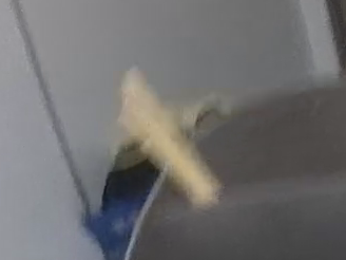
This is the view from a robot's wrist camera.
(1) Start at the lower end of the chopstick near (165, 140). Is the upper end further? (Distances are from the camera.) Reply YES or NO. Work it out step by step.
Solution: Ends: upper (116, 79); lower (214, 204)
Axis, lower to upper (right, down, forward): x=-0.58, y=-0.79, z=0.21
Result: YES
